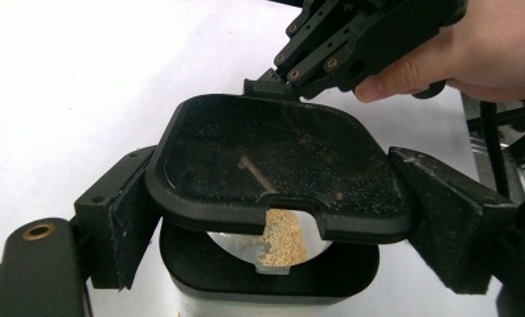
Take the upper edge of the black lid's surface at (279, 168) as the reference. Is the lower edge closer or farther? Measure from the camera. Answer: closer
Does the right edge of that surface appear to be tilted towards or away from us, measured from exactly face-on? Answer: away
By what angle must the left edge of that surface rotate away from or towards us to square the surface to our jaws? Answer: turn it 6 degrees away from us
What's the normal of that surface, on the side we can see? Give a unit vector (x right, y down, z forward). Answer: x=0.14, y=-0.73, z=-0.67
